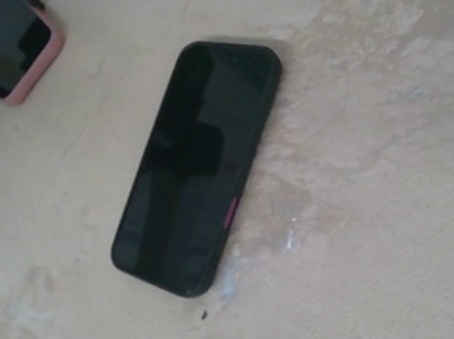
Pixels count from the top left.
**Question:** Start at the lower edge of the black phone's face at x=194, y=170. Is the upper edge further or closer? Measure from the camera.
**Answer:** Further.

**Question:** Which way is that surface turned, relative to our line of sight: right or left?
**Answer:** Left.

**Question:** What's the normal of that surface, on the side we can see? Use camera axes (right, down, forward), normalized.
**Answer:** (-0.48, -0.27, -0.83)

